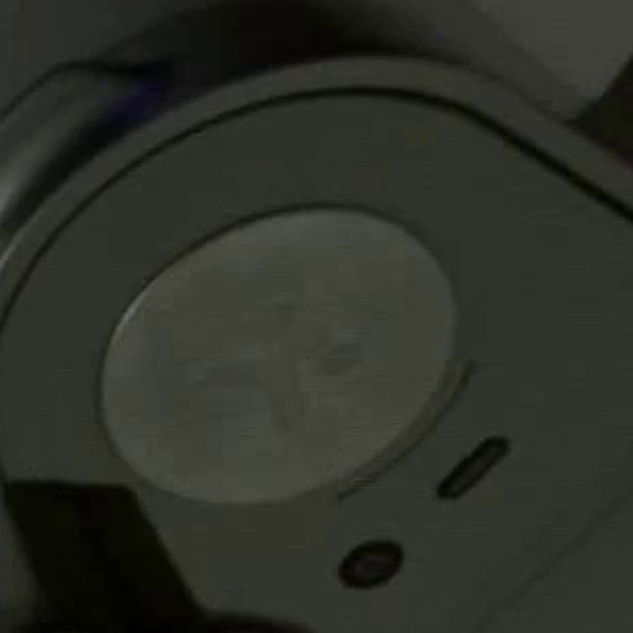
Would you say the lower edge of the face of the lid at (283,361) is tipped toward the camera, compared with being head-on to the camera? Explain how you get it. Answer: Normal (right, down, forward): x=0.38, y=0.50, z=-0.78
Result: no
